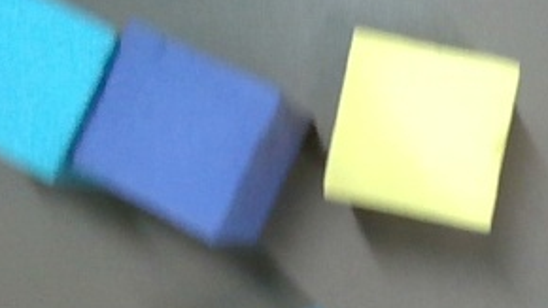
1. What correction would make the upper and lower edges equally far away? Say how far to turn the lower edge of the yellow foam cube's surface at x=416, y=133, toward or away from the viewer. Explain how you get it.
Normal (right, down, forward): x=-0.25, y=-0.11, z=-0.96
Result: Turn it away from the viewer by 8°
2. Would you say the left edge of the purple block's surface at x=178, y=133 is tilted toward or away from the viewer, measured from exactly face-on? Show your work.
Normal (right, down, forward): x=-0.26, y=-0.11, z=-0.96
Result: Away
